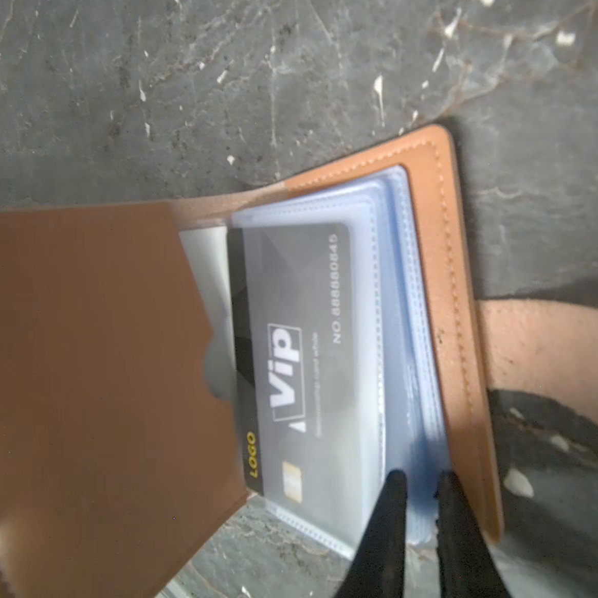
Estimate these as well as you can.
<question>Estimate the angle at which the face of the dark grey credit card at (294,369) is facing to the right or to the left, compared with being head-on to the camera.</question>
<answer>49 degrees left.</answer>
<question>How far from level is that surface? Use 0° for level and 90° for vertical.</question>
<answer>2 degrees.</answer>
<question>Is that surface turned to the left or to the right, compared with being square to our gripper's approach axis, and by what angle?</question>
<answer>29 degrees left.</answer>
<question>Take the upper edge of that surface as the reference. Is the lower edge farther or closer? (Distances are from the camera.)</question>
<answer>Farther.</answer>
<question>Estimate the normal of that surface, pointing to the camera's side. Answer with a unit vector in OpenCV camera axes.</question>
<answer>[-0.73, 0.14, -0.67]</answer>
